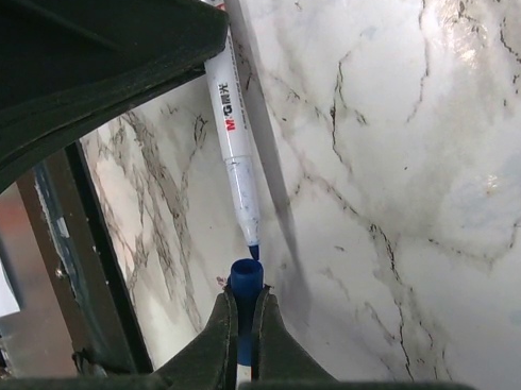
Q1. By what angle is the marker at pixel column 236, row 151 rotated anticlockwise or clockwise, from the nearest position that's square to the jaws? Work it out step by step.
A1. Ends: upper column 215, row 30; lower column 256, row 260
Axis, lower to upper (right, down, forward): [-0.17, -0.98, 0.05]
Fingers: [0.01, -0.67, 0.74]
Result: anticlockwise by 13 deg

